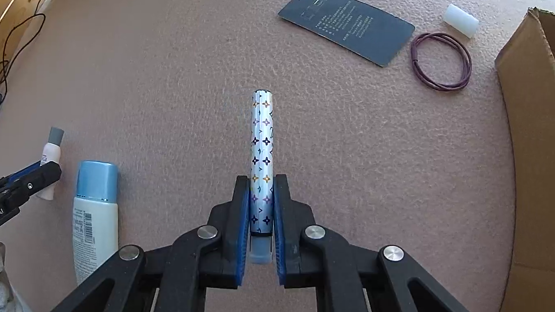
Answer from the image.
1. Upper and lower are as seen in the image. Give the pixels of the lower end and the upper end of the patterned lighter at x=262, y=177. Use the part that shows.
x=260, y=263 and x=263, y=90
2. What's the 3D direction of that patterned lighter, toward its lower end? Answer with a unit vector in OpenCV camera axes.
[0.01, 0.93, -0.37]
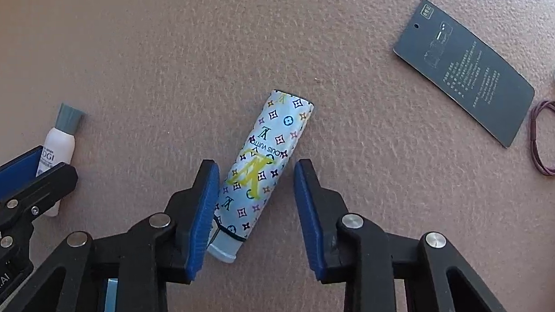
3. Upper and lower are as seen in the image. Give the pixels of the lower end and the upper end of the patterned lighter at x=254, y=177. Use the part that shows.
x=215, y=259 and x=291, y=93
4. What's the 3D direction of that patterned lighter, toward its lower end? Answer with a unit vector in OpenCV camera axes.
[-0.39, 0.91, -0.13]
